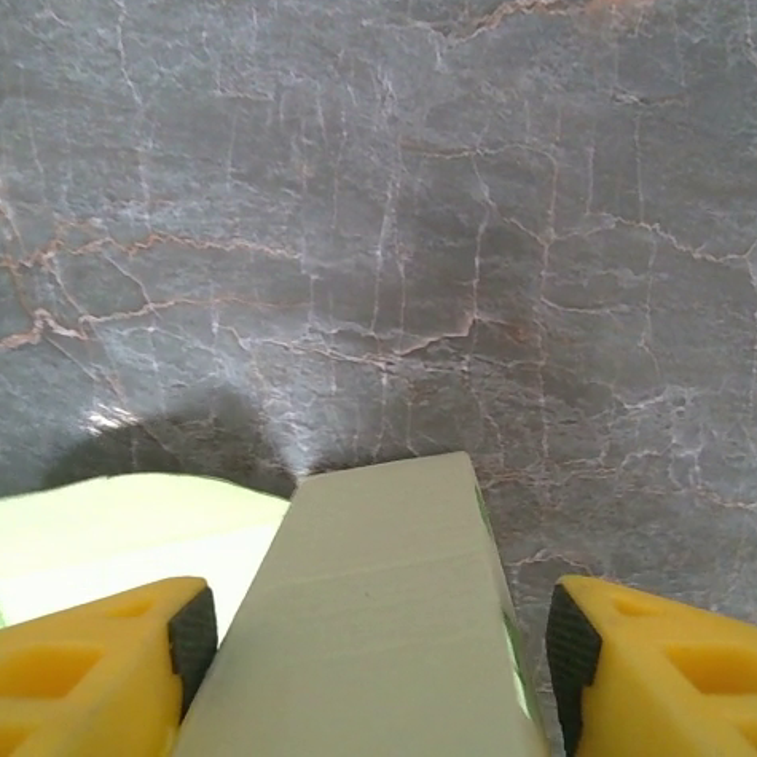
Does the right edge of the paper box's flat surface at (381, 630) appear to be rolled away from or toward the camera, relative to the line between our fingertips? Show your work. Normal (right, down, forward): x=-0.19, y=-0.97, z=-0.17
Line between the fingertips: x=1.00, y=0.00, z=0.00
Result: toward
